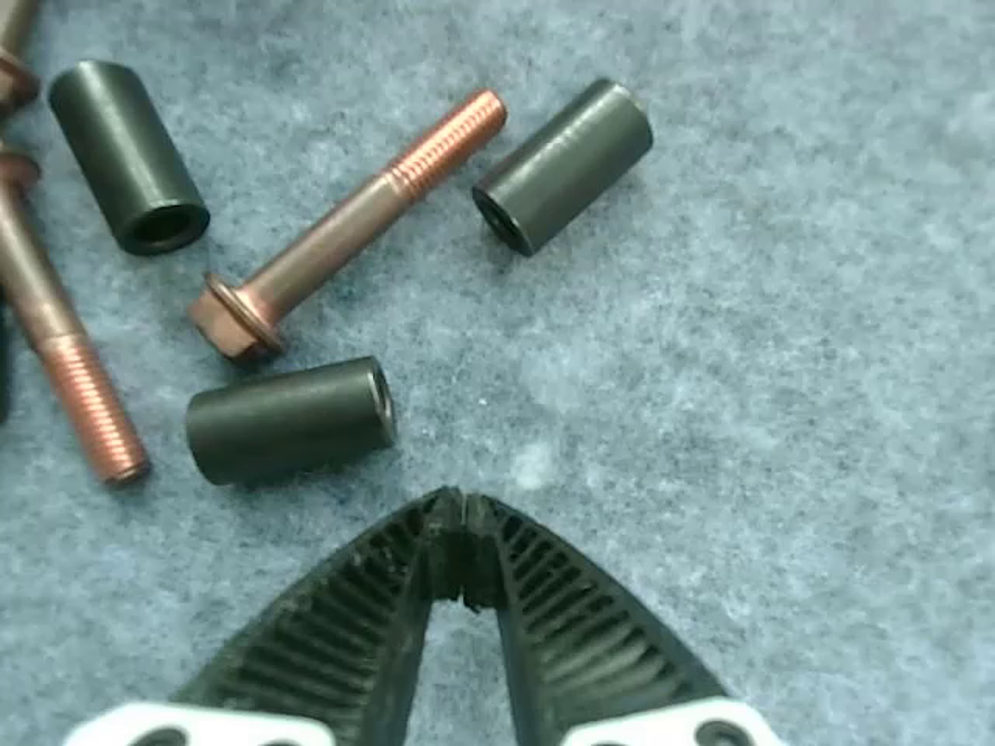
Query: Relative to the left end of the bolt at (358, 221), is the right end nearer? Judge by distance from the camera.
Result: No.
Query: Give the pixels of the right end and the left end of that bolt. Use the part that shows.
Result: (500, 99) and (212, 344)
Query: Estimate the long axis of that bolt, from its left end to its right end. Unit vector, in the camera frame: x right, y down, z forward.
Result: [0.71, -0.68, 0.17]
